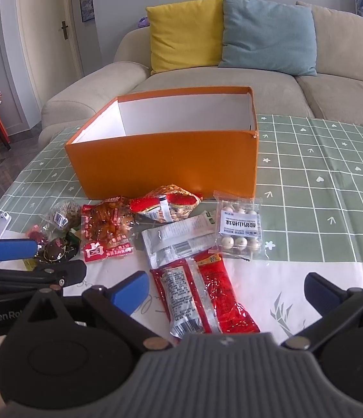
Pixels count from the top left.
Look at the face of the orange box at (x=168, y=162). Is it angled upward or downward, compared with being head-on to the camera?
Downward.

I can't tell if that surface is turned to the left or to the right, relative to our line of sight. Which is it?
To the left.

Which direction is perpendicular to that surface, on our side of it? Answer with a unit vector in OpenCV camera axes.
(-0.17, 0.70, -0.69)

